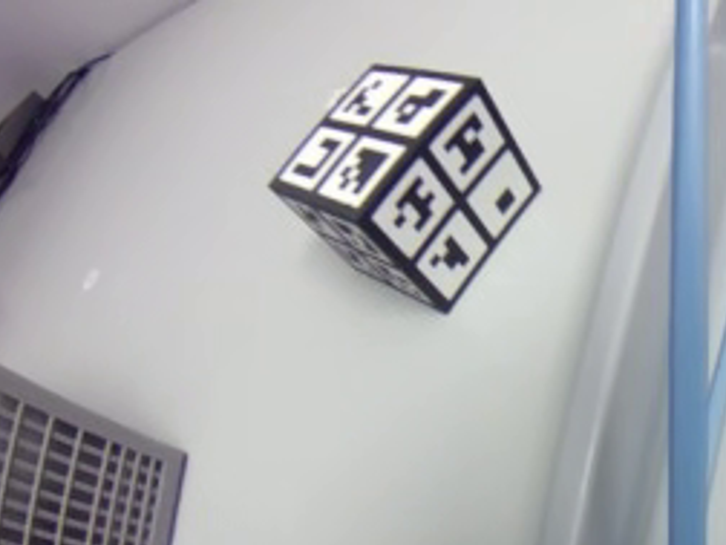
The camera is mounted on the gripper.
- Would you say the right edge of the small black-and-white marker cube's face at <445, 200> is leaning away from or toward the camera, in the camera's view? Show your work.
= Normal (right, down, forward): x=0.57, y=0.29, z=-0.77
Result: away from the camera
